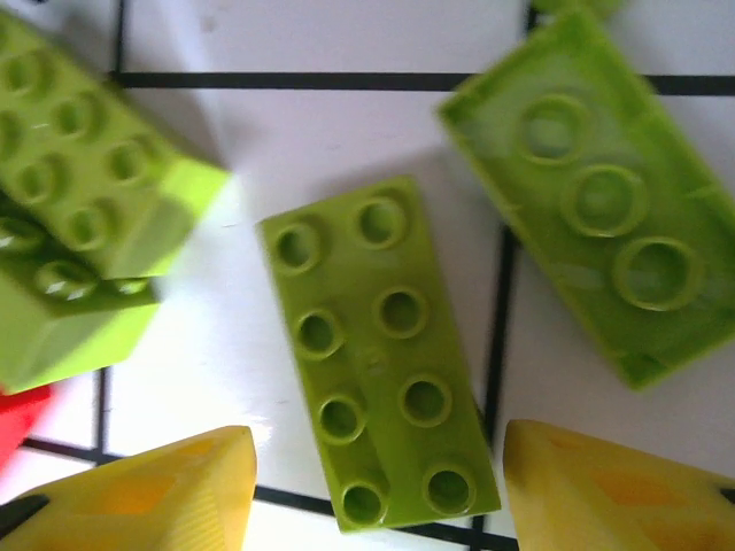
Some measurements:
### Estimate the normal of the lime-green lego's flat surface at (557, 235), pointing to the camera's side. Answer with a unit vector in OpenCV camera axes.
(-0.21, 0.05, -0.98)

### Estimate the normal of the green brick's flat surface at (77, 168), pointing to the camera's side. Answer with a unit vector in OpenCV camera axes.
(-0.18, -0.01, -0.98)

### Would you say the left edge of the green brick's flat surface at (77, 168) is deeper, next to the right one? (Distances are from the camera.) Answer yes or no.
yes

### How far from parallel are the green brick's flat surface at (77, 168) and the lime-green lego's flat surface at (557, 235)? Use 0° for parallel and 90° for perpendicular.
4°

